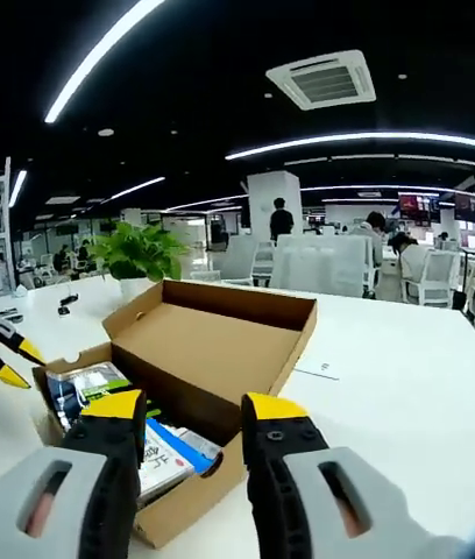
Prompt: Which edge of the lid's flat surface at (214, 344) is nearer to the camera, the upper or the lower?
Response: Lower

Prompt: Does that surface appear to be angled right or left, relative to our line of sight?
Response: Left

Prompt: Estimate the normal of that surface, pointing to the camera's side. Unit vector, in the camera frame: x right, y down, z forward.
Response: x=-0.17, y=-0.90, z=-0.40

